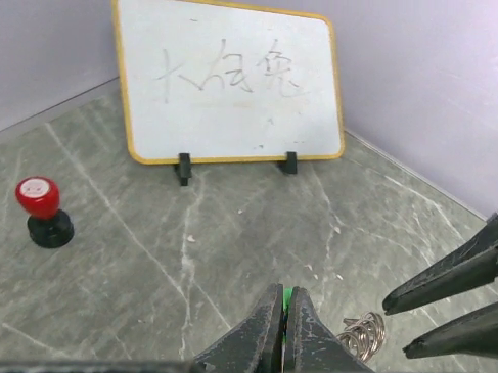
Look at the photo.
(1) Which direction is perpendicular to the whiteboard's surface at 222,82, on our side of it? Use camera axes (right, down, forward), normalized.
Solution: x=0.27, y=-0.14, z=-0.95
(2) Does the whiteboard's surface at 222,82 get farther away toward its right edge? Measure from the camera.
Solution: yes
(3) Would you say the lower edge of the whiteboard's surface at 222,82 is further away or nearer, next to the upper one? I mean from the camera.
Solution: nearer
